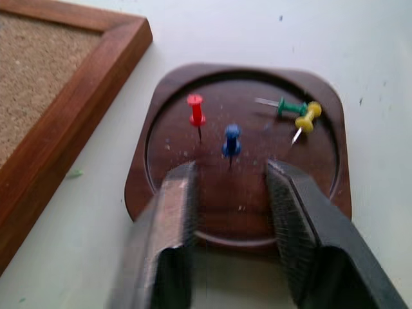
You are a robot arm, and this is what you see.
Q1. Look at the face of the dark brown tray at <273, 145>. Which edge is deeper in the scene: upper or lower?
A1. Upper.

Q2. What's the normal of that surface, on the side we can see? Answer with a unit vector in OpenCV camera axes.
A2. x=-0.04, y=-0.48, z=-0.88

